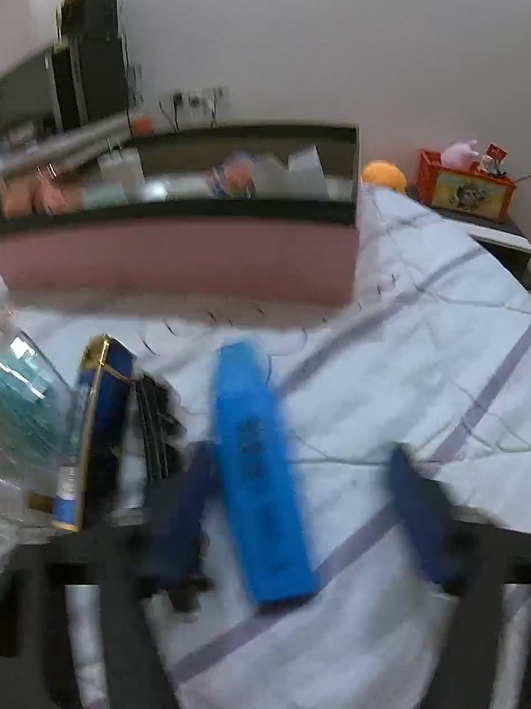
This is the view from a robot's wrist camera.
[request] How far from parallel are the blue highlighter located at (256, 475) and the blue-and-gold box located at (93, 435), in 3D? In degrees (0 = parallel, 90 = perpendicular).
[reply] 13 degrees
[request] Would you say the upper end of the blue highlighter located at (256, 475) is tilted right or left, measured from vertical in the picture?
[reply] left
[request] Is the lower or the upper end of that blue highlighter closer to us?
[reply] the lower end
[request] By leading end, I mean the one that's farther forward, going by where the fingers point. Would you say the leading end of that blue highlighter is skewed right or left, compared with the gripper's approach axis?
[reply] left
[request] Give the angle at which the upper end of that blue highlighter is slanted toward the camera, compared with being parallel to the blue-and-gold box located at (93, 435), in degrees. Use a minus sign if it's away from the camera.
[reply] -8
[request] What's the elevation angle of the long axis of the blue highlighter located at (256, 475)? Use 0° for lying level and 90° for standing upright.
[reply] 4 degrees
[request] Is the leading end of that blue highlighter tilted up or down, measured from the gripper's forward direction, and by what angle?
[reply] up by 37 degrees
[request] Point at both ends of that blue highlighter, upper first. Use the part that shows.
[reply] (231, 343) and (288, 604)
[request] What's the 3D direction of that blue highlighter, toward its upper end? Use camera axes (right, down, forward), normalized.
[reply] [-0.19, -0.74, 0.64]
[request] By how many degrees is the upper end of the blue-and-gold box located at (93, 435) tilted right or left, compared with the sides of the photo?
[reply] right by 9 degrees
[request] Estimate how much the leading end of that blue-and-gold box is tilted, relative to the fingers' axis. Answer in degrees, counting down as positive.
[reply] -44
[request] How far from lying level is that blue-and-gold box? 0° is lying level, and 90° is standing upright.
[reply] 11 degrees
